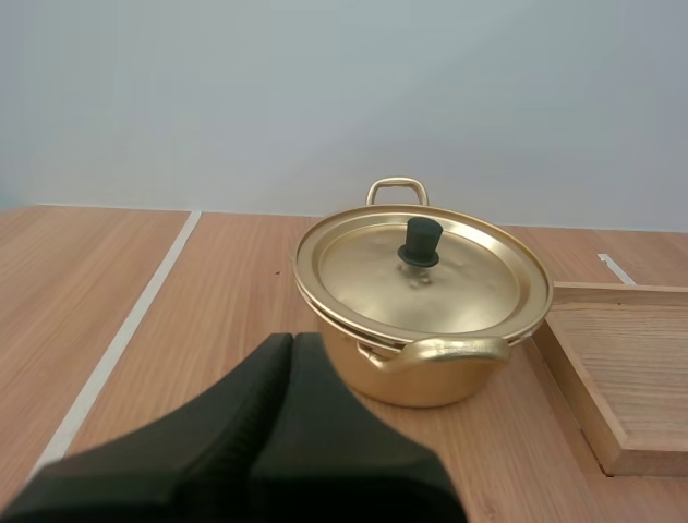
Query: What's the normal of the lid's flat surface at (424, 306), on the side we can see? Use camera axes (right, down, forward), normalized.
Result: (0.02, -0.84, -0.55)
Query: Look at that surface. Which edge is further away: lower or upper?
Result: upper
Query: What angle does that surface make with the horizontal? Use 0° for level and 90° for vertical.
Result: 2°
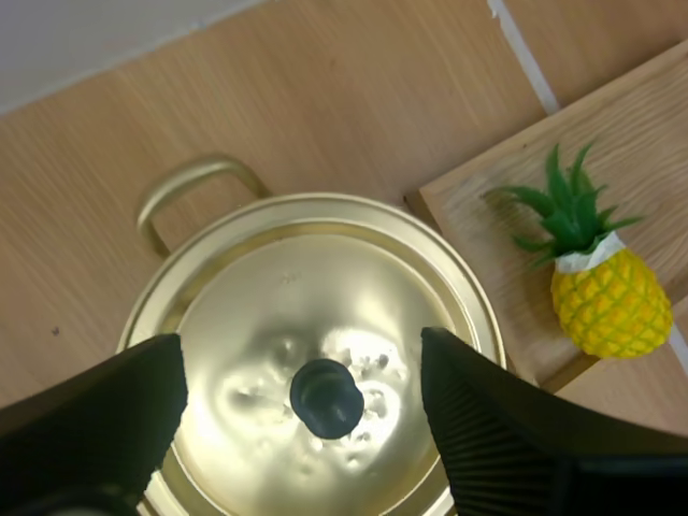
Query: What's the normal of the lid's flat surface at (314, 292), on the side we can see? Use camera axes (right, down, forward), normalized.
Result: (0.17, -0.04, -0.98)
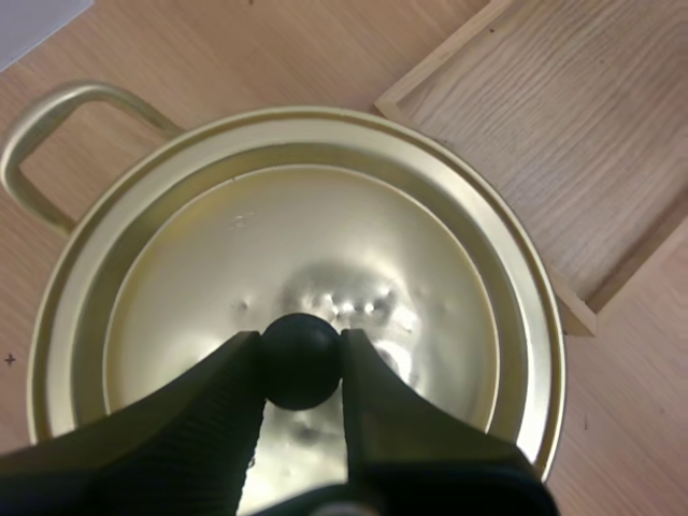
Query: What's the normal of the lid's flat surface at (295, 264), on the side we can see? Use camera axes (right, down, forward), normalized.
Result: (0.07, -0.07, -1.00)
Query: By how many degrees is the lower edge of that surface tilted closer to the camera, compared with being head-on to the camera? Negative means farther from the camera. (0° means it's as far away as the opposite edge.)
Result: 3
